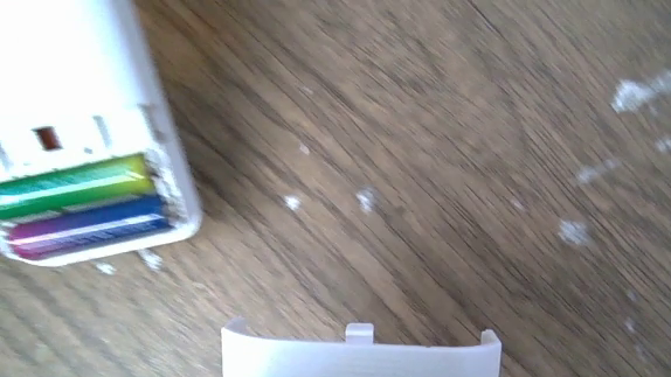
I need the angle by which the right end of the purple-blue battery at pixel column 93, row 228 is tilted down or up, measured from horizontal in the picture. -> Up by 13°
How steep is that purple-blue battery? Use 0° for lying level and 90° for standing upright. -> 8°
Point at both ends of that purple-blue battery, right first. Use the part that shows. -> column 165, row 210 and column 10, row 247
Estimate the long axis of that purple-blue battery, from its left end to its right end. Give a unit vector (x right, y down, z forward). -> (0.97, -0.23, -0.01)
